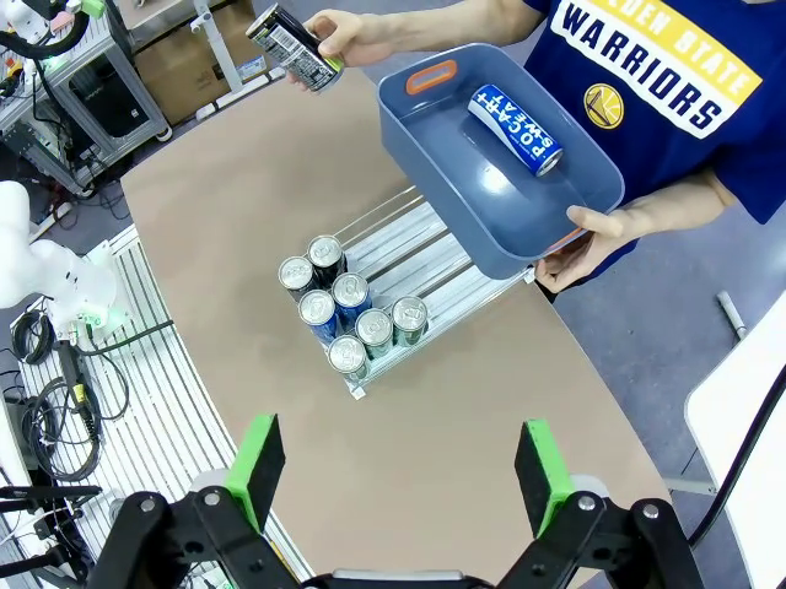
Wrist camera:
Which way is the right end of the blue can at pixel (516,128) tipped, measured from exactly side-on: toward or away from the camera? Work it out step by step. Ends: right (554,166); left (476,92)
Axis, left to right (right, down, forward): x=0.62, y=0.76, z=-0.21
Result: Toward the camera.
